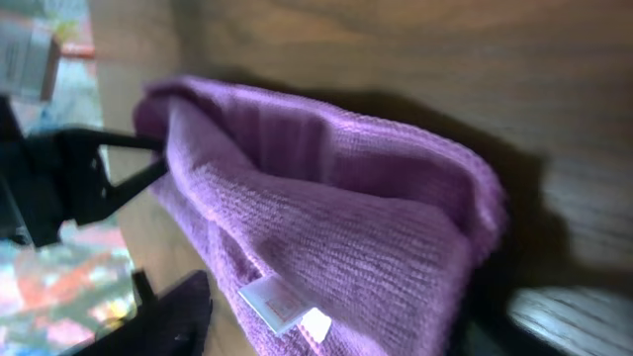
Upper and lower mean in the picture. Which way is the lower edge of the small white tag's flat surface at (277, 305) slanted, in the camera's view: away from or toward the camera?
Toward the camera.
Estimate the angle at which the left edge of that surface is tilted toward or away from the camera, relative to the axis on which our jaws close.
4 deg away from the camera.
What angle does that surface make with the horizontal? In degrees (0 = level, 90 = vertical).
70 deg.
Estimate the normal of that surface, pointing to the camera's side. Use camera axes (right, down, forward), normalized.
x=-0.07, y=-0.74, z=-0.67
